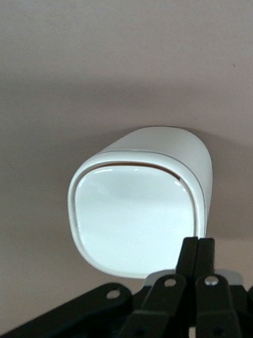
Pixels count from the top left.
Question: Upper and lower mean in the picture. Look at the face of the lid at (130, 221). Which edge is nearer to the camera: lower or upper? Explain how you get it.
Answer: Normal (right, down, forward): [-0.33, 0.38, -0.87]
Result: upper

